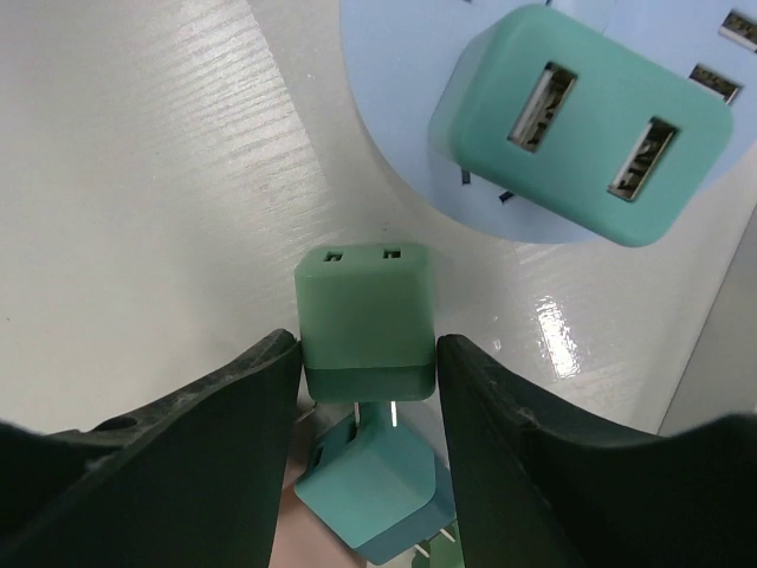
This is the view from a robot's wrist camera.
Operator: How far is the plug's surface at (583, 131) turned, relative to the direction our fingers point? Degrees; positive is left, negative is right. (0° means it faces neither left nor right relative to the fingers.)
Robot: 3
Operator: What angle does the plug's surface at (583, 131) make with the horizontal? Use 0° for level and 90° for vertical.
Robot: 1°.
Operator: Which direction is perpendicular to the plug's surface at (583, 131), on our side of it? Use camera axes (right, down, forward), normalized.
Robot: (-0.04, 0.35, -0.94)
